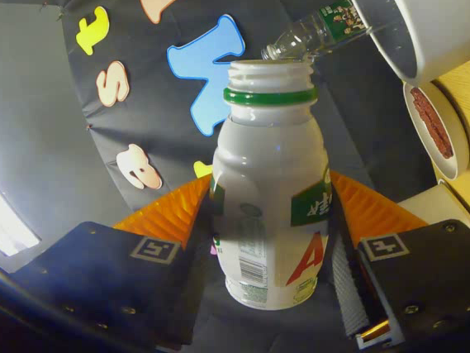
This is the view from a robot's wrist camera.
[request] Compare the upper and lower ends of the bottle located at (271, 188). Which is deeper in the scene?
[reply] The lower end
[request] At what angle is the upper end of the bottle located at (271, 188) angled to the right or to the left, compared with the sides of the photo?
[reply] To the right by 2°
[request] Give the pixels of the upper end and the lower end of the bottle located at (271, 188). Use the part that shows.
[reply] (275, 60) and (267, 309)
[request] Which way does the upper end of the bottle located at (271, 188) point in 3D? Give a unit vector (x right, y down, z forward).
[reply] (0.01, -0.93, -0.36)
